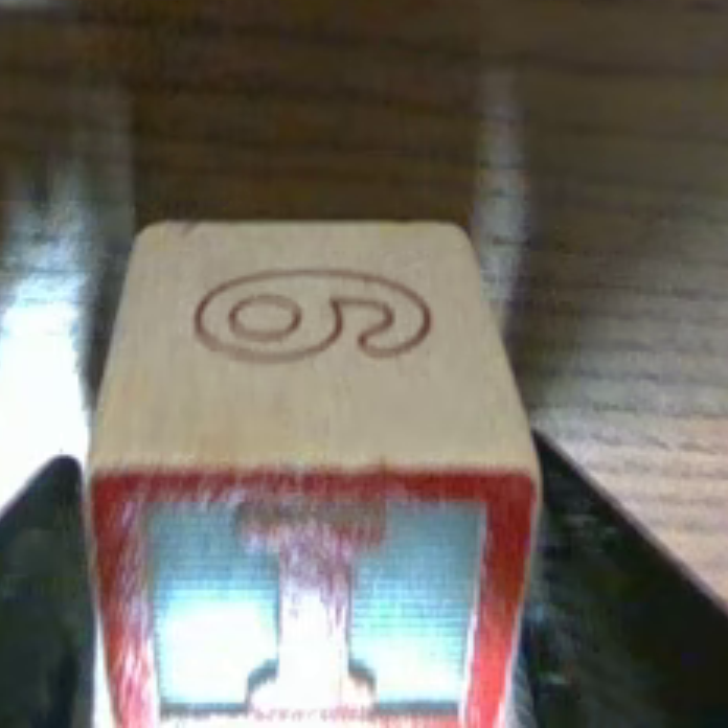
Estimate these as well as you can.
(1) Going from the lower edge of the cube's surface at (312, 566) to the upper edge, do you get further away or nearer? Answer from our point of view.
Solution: Nearer.
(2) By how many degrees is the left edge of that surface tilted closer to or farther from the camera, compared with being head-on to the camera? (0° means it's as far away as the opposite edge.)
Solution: Closer by 6 degrees.
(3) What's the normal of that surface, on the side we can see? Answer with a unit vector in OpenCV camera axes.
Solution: [0.12, 0.56, -0.82]
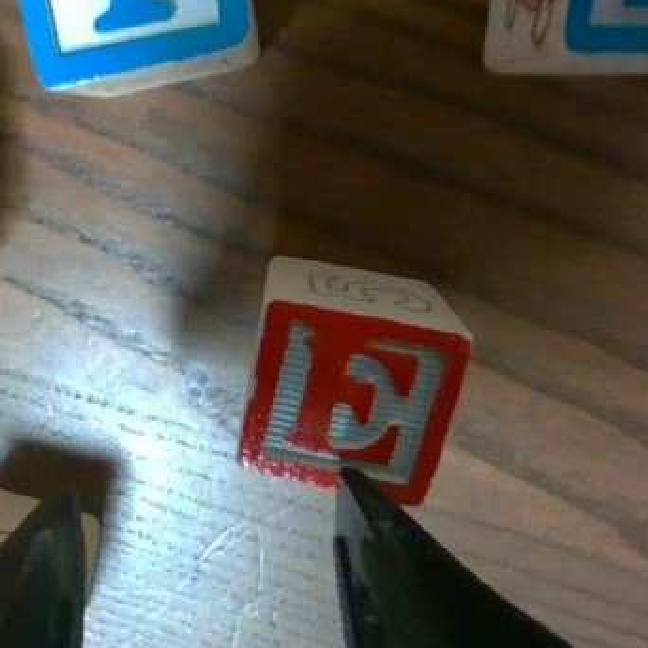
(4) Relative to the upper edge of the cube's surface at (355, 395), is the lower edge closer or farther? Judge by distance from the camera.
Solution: Farther.
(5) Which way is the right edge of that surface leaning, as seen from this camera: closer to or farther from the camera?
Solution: Farther.
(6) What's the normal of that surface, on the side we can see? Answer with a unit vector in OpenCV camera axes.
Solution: [0.11, 0.27, -0.96]
